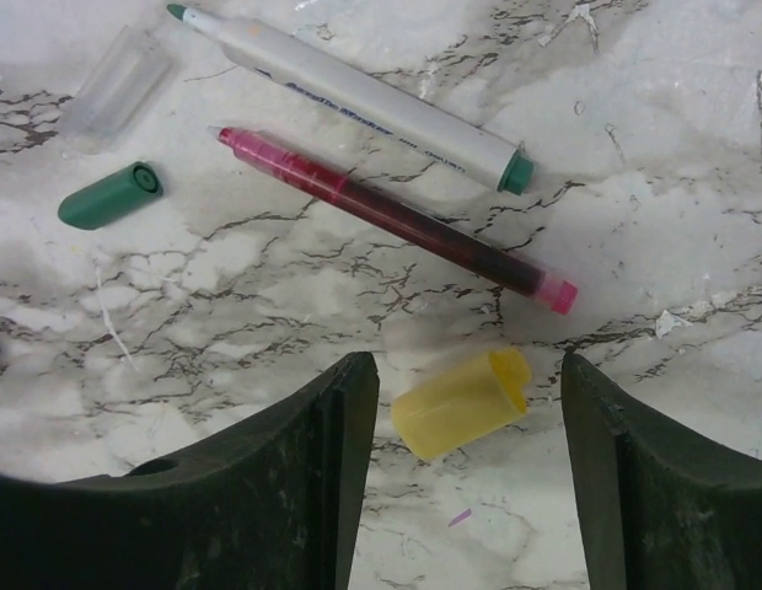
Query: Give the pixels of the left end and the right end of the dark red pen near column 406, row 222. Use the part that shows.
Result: column 216, row 129 and column 573, row 305
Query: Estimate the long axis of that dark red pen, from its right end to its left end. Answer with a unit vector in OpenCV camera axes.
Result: x=-0.88, y=-0.44, z=0.16
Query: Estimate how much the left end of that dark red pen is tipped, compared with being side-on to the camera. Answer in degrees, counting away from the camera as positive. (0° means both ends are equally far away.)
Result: 11
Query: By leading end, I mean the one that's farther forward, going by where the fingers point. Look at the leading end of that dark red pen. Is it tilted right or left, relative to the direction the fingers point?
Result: left
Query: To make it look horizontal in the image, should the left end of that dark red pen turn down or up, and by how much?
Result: turn it 26° down
